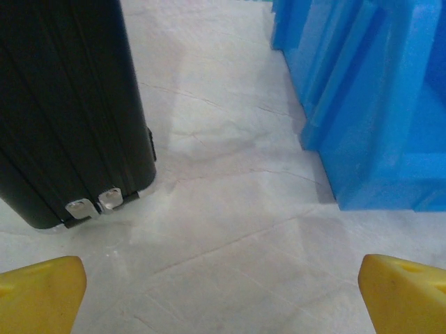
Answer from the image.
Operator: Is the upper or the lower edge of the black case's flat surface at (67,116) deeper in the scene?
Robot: lower
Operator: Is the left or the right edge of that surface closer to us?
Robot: left
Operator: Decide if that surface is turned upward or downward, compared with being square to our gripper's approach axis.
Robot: down
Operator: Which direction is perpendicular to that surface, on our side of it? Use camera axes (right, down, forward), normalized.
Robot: x=0.55, y=0.63, z=-0.55
